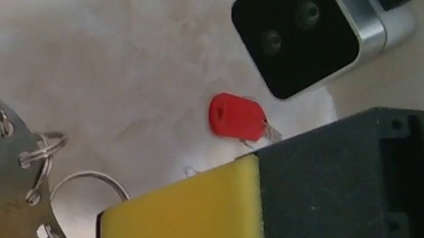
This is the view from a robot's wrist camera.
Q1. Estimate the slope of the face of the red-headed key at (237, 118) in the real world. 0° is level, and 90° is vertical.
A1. 3°

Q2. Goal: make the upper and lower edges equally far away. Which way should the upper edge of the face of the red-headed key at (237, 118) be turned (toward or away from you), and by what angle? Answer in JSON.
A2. {"turn": "toward", "degrees": 5}

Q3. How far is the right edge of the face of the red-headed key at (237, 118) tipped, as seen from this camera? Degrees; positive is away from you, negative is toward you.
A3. 60

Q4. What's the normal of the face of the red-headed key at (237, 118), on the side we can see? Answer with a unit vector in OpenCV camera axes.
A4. (0.84, -0.04, -0.54)

